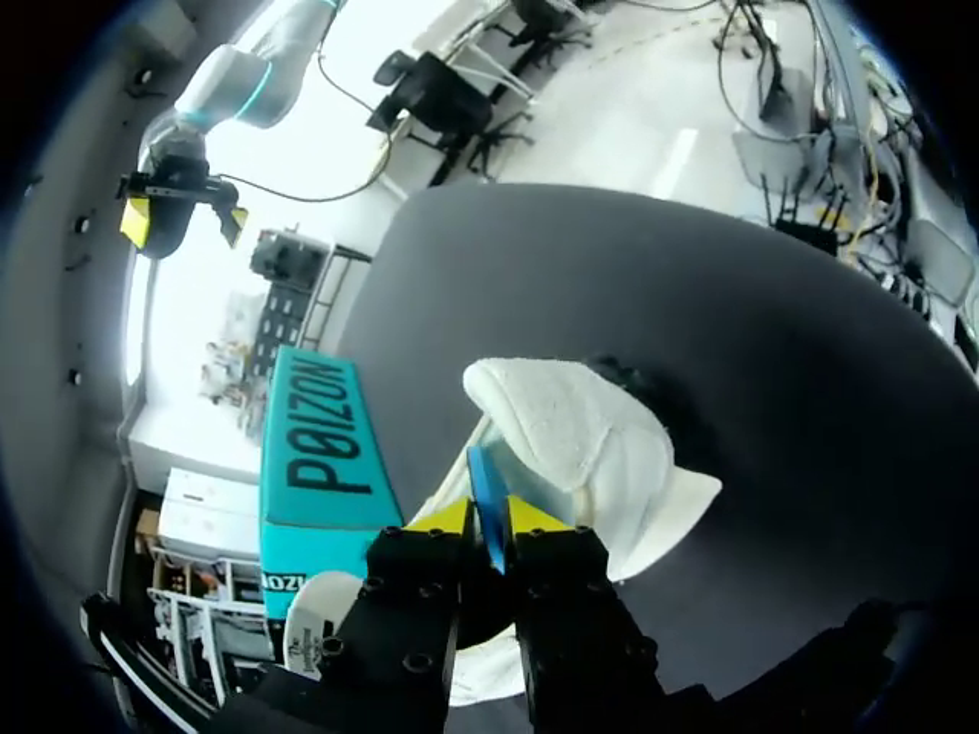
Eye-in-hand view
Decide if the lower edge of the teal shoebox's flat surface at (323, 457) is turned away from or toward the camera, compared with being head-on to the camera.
toward the camera
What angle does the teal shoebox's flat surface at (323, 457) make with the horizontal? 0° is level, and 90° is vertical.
89°
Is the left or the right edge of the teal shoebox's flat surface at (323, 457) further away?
the right edge
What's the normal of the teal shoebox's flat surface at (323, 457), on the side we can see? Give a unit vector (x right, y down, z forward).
[0.47, -0.84, -0.26]
